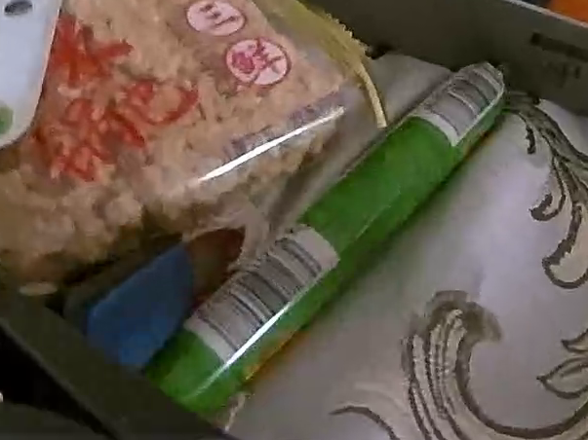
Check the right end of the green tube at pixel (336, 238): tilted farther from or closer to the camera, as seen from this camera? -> farther
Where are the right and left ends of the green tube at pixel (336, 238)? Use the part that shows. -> (503, 74) and (168, 397)
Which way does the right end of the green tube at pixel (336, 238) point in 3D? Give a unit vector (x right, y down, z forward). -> x=0.66, y=-0.60, z=0.45
